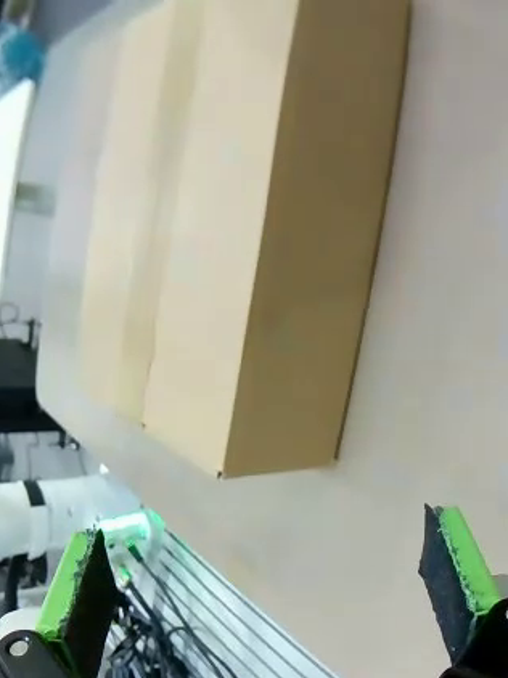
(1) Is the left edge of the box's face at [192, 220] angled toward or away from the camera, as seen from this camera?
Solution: Away.
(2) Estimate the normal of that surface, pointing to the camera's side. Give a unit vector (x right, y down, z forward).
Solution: [-0.77, -0.04, -0.63]
